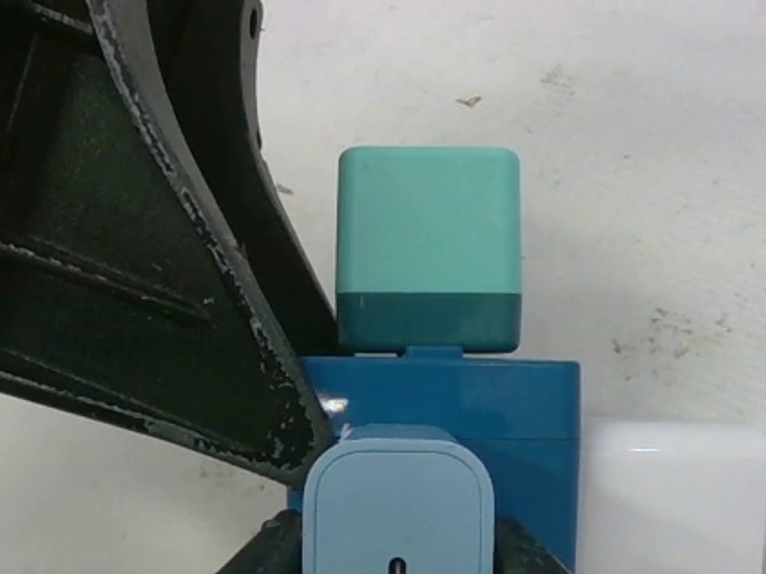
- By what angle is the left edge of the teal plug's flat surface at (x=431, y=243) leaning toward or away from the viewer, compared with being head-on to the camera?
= 1 deg away
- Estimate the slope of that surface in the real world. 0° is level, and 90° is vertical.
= 29 deg
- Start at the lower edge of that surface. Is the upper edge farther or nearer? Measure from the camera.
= farther
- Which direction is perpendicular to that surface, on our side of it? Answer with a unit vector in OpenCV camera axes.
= x=-0.08, y=-0.23, z=-0.97
